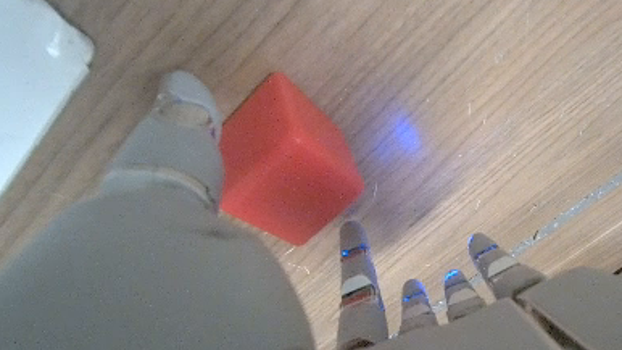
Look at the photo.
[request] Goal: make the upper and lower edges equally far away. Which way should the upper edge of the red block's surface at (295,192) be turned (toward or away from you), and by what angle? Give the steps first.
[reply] Normal (right, down, forward): (0.20, 0.66, -0.72)
Result: turn it 45 degrees away from me
